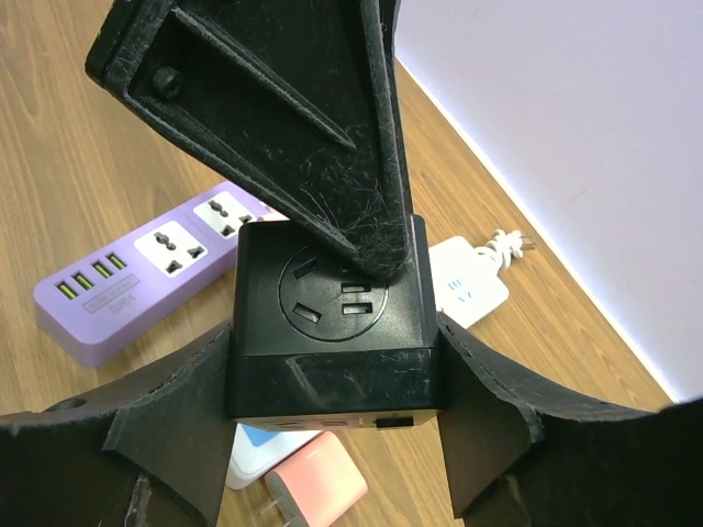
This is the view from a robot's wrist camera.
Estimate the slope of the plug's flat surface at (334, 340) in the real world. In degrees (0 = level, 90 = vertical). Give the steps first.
Normal (right, down, forward): (-0.03, -0.38, -0.92)
Up: (0.43, -0.58, -0.69)
Result: 32 degrees
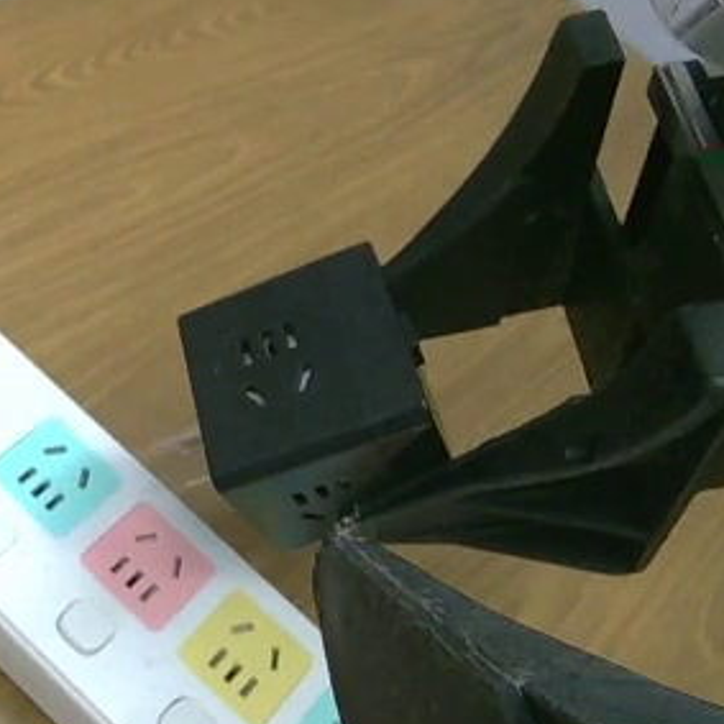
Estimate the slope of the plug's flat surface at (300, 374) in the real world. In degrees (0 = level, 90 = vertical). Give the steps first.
Normal (right, down, forward): (-0.21, -0.46, -0.86)
Up: (0.46, -0.58, -0.67)
Result: 42 degrees
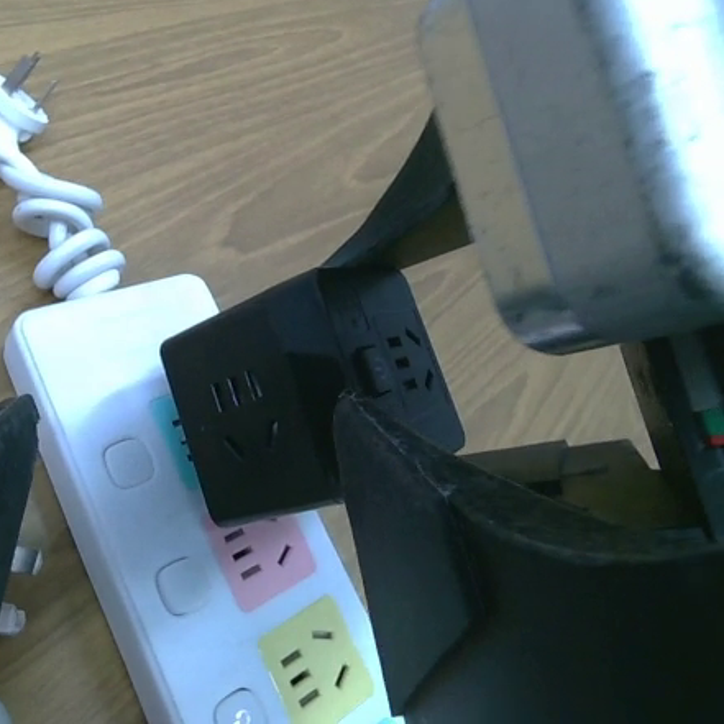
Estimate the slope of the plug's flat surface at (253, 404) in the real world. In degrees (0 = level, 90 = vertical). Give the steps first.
Normal (right, down, forward): (-0.40, 0.13, -0.91)
Up: (0.59, -0.38, -0.71)
Result: 69 degrees
